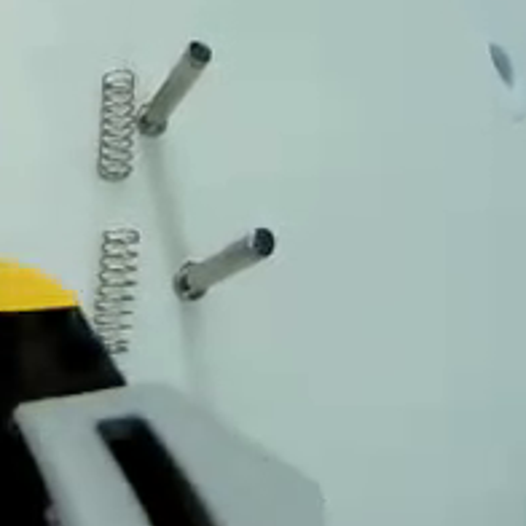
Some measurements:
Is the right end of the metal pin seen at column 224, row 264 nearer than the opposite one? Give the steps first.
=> Ends: right column 273, row 236; left column 175, row 289
Axis, left to right (right, down, forward): [0.55, -0.25, -0.80]
Result: yes
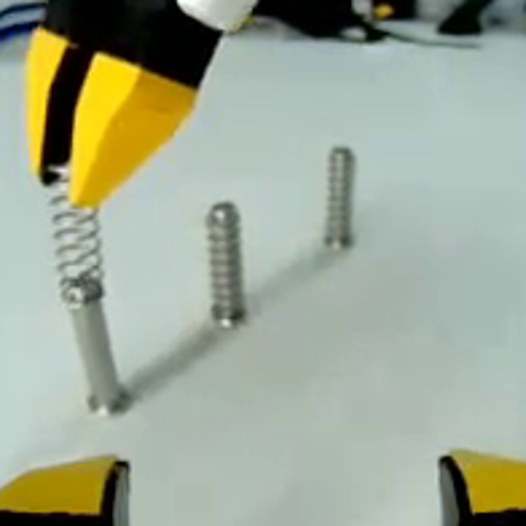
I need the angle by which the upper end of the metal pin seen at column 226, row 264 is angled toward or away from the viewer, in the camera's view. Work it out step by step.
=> Ends: upper column 221, row 202; lower column 230, row 326
Axis, lower to upper (right, down, forward): [-0.03, -0.86, -0.51]
Result: toward by 31 degrees
